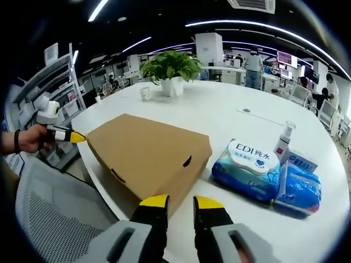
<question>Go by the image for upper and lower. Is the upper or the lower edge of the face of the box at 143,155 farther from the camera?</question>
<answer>upper</answer>
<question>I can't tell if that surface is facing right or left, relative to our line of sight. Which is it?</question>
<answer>left</answer>
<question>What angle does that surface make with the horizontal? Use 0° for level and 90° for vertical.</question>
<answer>1 degree</answer>
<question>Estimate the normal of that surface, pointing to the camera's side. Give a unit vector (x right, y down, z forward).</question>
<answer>[-0.13, -0.83, -0.55]</answer>
